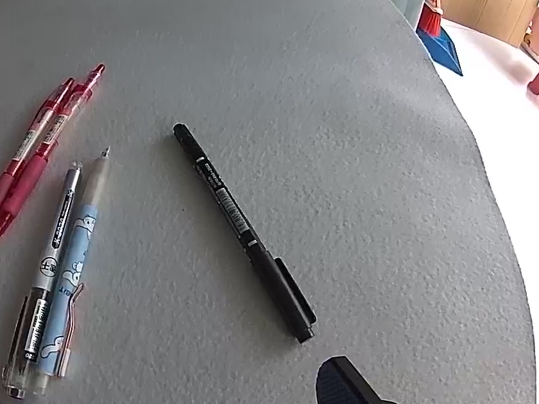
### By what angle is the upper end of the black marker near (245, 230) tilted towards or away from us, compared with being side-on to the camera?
24 deg away.

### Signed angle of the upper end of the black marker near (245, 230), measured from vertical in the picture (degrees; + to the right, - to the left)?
-33

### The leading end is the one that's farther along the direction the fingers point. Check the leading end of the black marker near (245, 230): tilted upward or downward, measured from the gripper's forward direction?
Up.

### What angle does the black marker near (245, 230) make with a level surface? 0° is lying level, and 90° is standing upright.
0 deg.

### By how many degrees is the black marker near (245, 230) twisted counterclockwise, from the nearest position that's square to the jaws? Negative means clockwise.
32

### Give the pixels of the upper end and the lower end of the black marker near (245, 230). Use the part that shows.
(174, 125) and (310, 338)

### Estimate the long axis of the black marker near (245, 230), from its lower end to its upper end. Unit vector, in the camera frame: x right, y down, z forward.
(-0.53, -0.75, 0.39)

